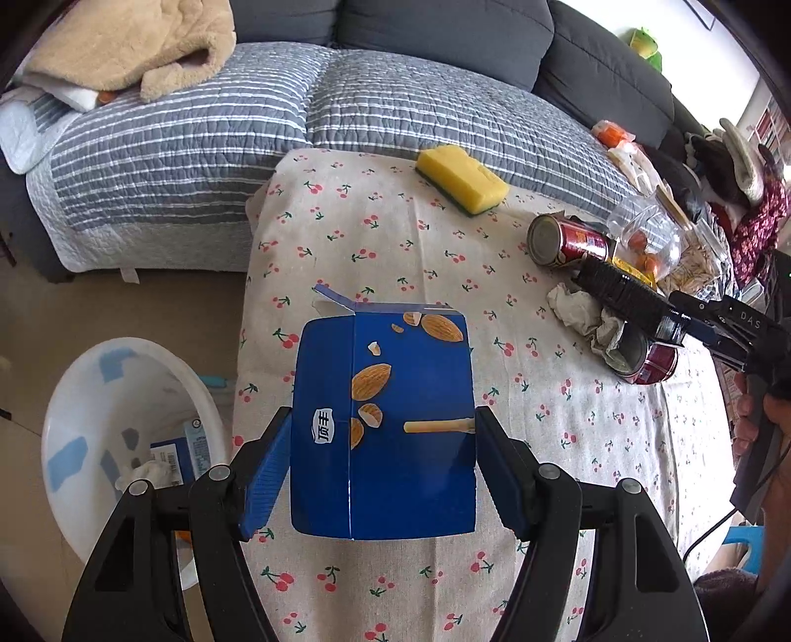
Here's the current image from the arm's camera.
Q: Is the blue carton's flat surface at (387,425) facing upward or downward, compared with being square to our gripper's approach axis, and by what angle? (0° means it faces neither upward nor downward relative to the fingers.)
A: up by 38 degrees
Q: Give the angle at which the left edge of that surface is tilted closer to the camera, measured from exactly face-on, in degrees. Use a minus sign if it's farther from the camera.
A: 4
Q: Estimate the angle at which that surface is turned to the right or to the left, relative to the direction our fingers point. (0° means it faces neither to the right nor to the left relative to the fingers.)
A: right by 4 degrees
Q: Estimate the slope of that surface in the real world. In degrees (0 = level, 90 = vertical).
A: 9 degrees
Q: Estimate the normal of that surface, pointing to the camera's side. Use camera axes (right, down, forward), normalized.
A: [0.09, -0.42, -0.90]
